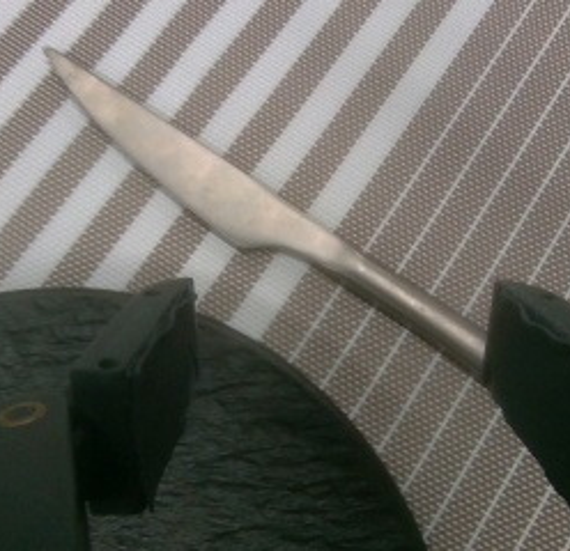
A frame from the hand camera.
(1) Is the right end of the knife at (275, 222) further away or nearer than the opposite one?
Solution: Nearer
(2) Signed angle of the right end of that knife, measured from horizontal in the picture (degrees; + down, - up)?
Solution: 32
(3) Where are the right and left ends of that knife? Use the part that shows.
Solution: (495, 361) and (34, 71)
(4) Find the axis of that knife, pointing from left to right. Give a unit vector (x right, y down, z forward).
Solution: (0.84, 0.54, -0.07)
